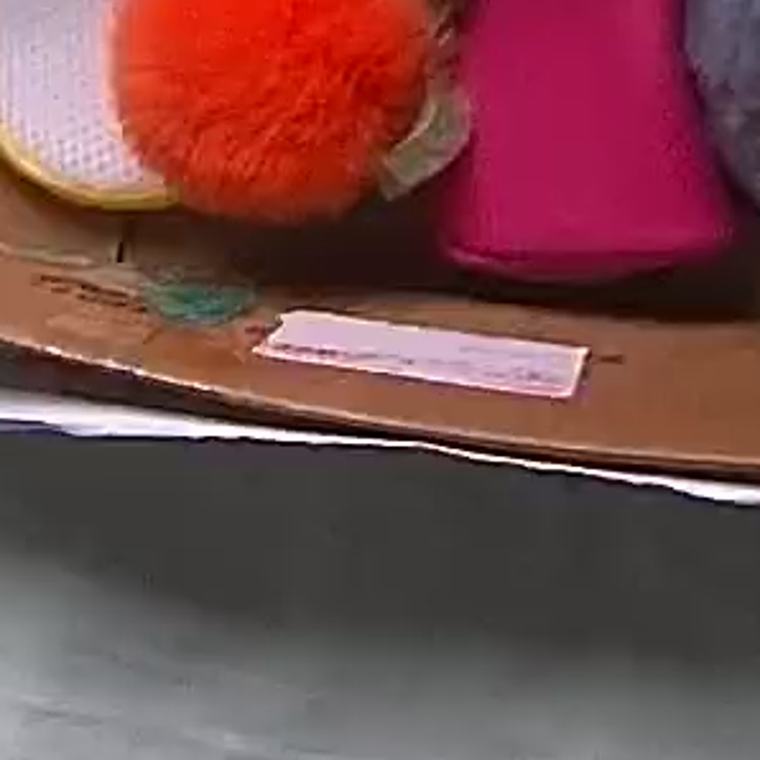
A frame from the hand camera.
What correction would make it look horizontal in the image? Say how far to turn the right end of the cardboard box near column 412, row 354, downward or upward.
turn it up by 9°
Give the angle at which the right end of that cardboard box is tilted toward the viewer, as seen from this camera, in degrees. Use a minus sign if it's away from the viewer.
11
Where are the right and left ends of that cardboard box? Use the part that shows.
column 585, row 377 and column 241, row 324
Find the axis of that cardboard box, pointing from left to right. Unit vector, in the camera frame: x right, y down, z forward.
(0.97, 0.16, -0.20)
